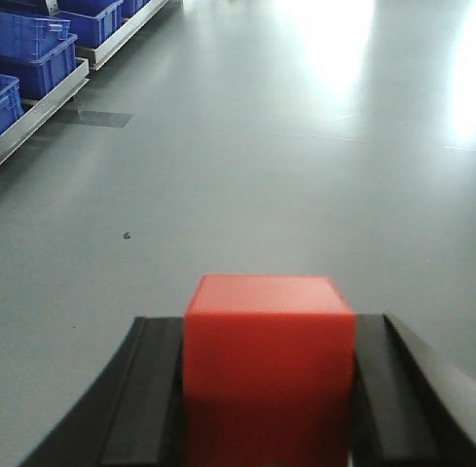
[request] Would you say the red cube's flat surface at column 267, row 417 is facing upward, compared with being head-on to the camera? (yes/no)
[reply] No.
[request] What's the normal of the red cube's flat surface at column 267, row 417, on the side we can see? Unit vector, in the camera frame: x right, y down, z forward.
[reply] [0.01, 0.38, -0.92]
